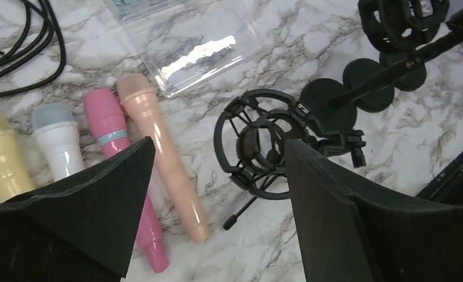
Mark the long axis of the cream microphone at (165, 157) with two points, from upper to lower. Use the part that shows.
(129, 75) and (203, 241)

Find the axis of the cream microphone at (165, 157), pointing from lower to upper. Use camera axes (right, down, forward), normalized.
x=-0.43, y=-0.90, z=-0.01

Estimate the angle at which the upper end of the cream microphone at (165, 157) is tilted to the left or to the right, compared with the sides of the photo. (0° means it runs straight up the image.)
24 degrees left

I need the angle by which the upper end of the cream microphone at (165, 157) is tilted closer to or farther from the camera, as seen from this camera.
2 degrees farther

